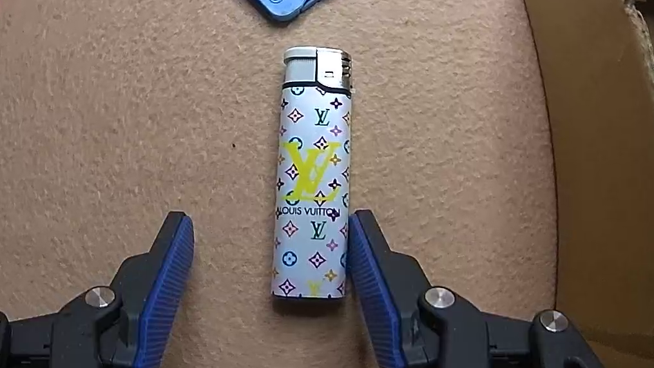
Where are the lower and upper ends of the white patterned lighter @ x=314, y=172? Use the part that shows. x=307, y=298 and x=318, y=46
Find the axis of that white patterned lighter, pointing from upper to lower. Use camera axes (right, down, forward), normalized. (-0.04, 0.99, -0.14)
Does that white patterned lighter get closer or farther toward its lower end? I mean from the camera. Closer
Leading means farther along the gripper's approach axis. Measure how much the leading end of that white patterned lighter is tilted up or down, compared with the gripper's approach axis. 58 deg up
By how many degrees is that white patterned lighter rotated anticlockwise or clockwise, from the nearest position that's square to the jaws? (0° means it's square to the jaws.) 4 deg clockwise
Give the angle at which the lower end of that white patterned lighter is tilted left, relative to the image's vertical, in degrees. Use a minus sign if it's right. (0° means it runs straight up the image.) 3
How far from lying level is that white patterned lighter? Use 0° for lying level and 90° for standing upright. 1 deg
